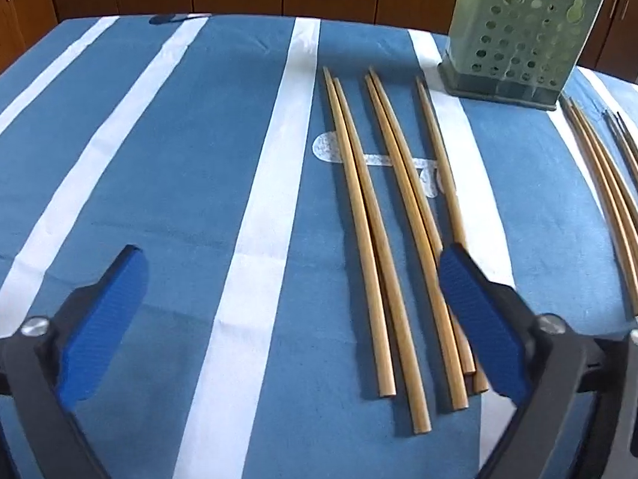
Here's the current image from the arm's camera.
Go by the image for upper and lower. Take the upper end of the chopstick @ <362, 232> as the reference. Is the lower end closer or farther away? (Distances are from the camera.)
Closer.
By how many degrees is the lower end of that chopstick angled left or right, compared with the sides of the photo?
Right by 11 degrees.
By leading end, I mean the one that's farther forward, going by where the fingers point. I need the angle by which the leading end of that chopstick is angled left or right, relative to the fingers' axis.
Left by 2 degrees.
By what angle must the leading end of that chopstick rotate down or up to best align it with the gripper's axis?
Turn it down by 27 degrees.
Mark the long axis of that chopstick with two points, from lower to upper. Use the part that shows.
<388, 396> and <327, 68>
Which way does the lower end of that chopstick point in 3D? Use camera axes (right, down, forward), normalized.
x=0.08, y=0.83, z=-0.55
